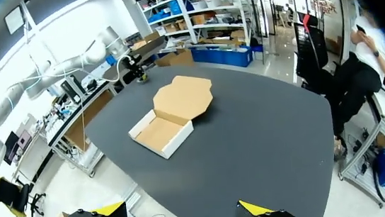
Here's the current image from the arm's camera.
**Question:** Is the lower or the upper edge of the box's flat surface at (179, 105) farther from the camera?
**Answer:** Upper

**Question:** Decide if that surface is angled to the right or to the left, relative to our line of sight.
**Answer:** Left

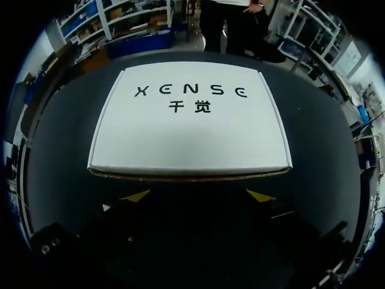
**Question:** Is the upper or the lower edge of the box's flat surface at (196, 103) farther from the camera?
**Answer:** Upper

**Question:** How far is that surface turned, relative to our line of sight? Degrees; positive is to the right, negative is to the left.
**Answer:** 9

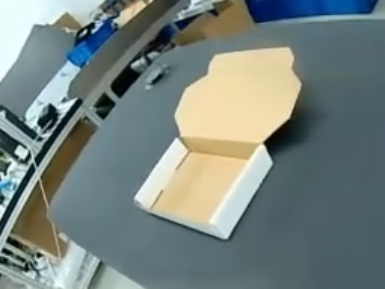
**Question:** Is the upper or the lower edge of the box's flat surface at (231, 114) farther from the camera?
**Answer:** Upper

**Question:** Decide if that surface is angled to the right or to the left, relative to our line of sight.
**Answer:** Left

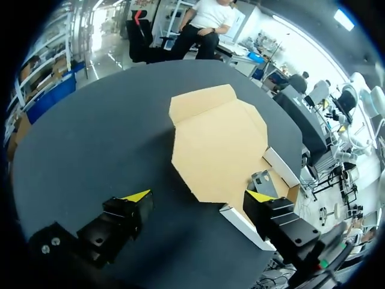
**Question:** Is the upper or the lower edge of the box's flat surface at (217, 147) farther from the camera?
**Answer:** Upper

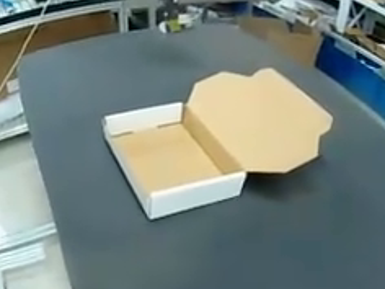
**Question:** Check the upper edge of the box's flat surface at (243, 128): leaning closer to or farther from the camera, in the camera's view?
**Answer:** Farther

